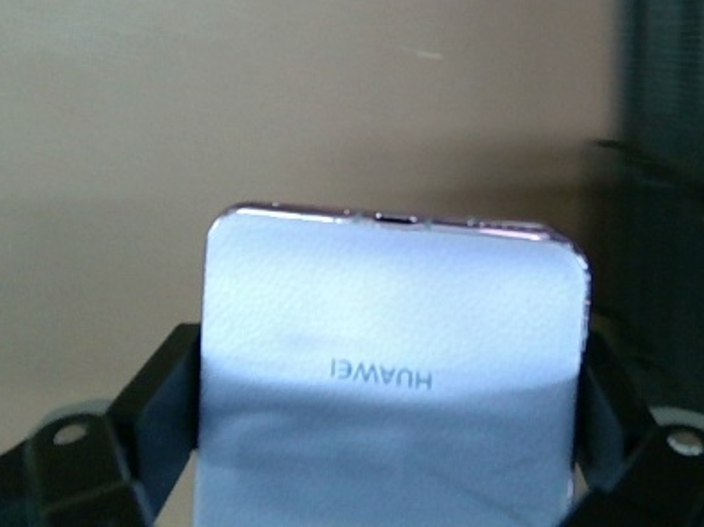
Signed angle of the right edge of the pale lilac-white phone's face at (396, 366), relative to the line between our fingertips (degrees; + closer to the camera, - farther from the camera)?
5
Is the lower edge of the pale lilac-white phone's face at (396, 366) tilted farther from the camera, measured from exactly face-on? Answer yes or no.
Yes.
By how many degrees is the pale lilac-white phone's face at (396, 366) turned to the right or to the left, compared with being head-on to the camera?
8° to the left.
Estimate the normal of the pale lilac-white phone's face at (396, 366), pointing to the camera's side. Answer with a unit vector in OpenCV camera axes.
x=-0.20, y=0.18, z=-0.96
